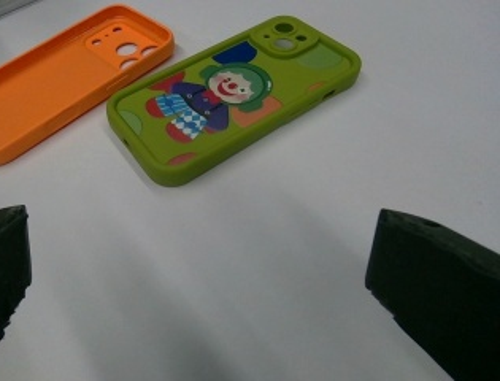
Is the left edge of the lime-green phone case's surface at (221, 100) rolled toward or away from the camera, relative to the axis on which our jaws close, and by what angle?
Away by 6°.
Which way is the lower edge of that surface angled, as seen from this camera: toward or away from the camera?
Toward.
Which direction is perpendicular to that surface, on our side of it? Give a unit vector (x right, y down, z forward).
[0.10, -0.54, -0.83]
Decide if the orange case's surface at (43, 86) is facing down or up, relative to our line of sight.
Up.
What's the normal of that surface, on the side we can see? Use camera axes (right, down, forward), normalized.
[0.10, -0.54, -0.84]
